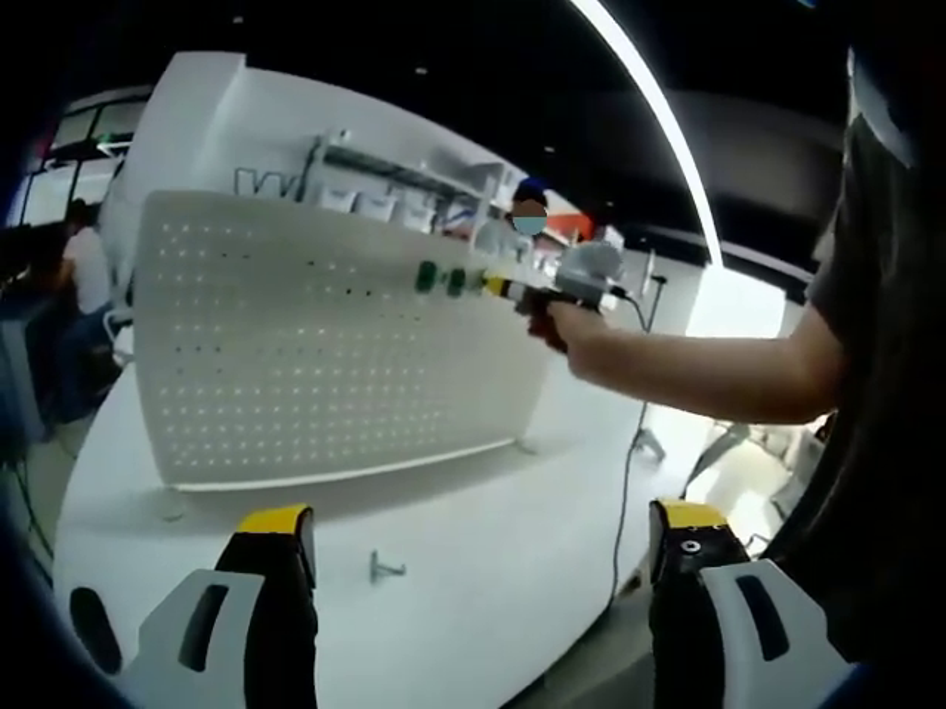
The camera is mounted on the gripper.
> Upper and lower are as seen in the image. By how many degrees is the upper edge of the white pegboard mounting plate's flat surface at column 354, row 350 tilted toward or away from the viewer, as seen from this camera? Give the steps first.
Normal (right, down, forward): x=0.61, y=0.36, z=-0.70
Result: Toward by 21 deg.
